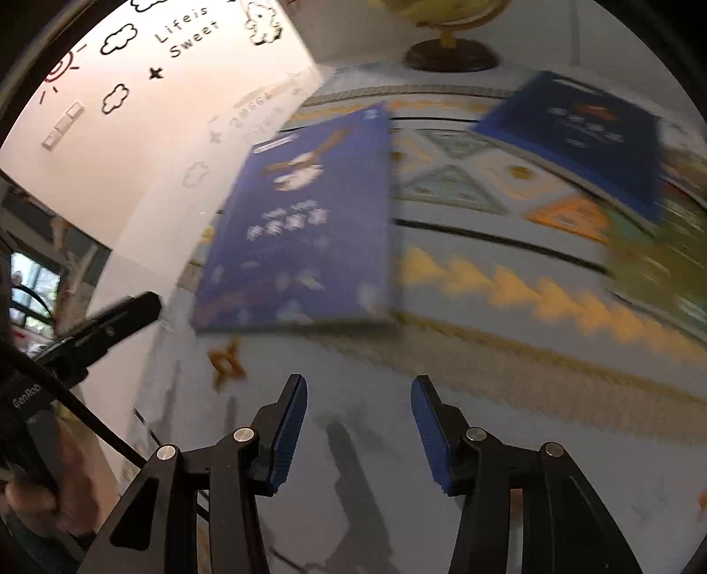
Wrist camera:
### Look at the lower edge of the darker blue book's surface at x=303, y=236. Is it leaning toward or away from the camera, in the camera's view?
toward

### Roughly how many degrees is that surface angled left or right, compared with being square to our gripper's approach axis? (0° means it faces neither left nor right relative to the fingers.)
left by 21°

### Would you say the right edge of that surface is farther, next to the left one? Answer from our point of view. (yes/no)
no

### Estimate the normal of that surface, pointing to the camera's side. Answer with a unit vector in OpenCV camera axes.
x=-0.31, y=-0.41, z=-0.86

